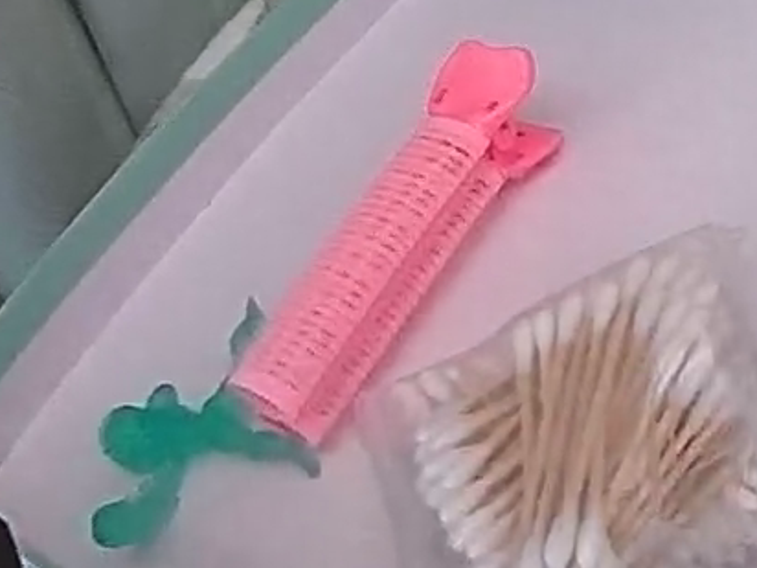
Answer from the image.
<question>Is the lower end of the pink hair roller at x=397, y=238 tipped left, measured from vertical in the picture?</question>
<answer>Yes</answer>
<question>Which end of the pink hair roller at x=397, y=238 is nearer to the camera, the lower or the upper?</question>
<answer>The lower end</answer>
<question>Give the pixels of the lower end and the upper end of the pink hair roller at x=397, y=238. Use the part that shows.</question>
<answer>x=272, y=430 and x=532, y=53</answer>
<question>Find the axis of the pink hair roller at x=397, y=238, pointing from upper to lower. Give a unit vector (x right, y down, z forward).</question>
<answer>x=-0.53, y=0.77, z=-0.36</answer>
